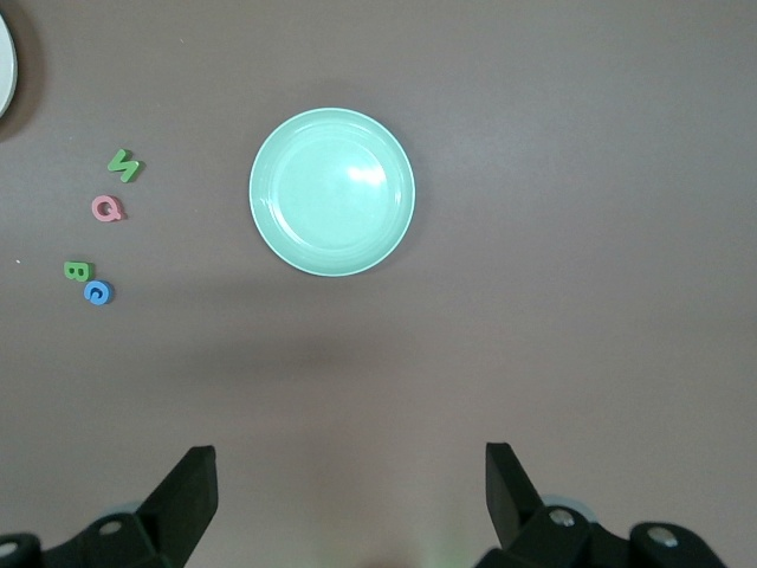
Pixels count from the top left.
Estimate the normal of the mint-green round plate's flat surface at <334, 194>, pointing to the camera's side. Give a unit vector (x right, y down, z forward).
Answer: x=-0.01, y=0.17, z=-0.99
